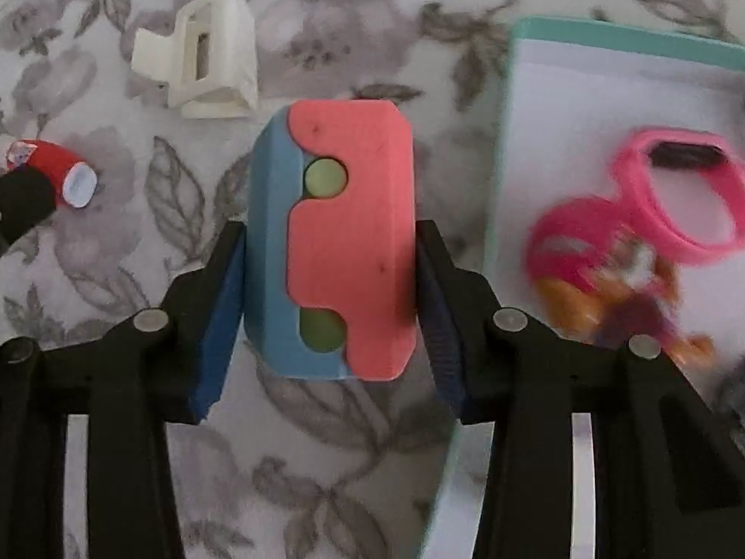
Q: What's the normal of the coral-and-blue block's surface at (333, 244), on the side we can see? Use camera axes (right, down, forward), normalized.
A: [0.06, -0.03, -1.00]
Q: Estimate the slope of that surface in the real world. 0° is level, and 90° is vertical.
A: 10°
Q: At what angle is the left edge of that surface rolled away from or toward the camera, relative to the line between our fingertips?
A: away by 2°
